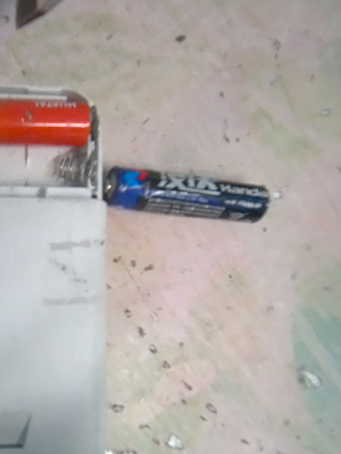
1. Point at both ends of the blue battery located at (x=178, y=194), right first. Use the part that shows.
(x=267, y=206) and (x=104, y=184)
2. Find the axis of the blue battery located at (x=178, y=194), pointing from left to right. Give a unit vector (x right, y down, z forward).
x=0.86, y=0.13, z=0.50
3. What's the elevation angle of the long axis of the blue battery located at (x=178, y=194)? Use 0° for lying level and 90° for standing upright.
2°.
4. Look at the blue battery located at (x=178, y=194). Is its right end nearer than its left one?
No.
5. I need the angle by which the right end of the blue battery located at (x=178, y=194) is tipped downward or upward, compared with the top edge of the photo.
8° down.
